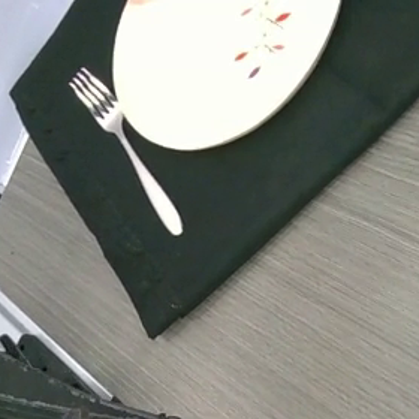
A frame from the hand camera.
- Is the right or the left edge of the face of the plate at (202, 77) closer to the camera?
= Right
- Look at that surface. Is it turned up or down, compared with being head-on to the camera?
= Up
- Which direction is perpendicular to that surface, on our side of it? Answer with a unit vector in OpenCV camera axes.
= x=-0.49, y=-0.30, z=-0.82
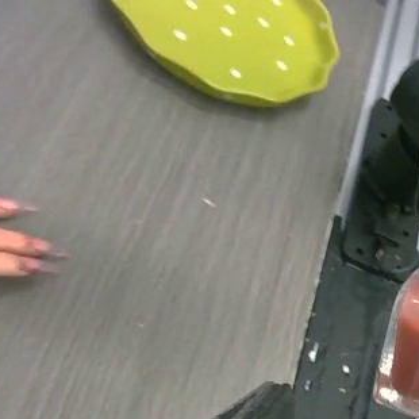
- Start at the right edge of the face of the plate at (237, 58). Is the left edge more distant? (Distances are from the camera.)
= No
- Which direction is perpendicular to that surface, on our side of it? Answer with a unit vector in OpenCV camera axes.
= x=0.26, y=-0.54, z=-0.80
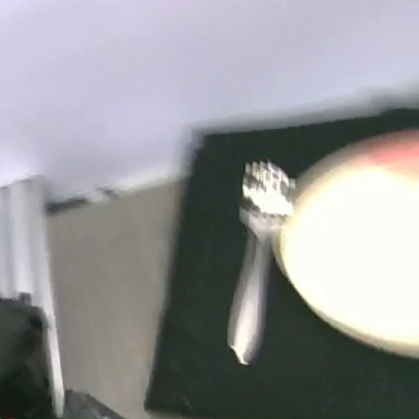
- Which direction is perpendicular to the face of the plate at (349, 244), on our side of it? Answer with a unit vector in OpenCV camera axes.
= x=-0.12, y=-0.68, z=-0.72
